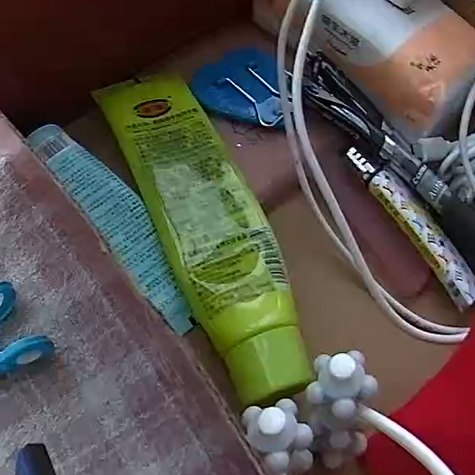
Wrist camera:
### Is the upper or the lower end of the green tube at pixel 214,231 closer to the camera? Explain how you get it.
Ends: lower 279,400; upper 128,72
Axis, upper to lower (right, down, forward): (0.38, 0.79, -0.48)
Result: lower

